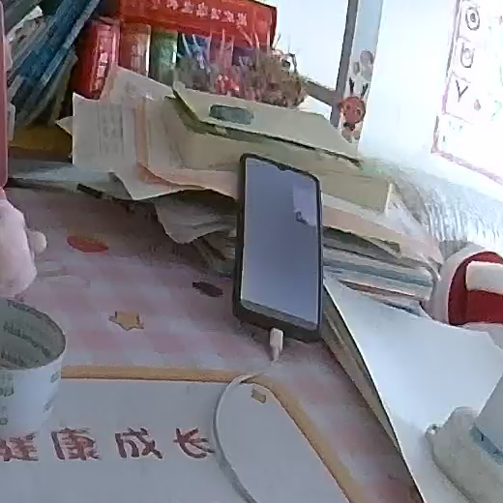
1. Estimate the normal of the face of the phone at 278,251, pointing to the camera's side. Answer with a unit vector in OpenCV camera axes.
[0.33, -0.51, -0.80]
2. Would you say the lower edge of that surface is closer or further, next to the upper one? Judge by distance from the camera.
Closer
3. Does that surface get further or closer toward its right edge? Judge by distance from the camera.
Further
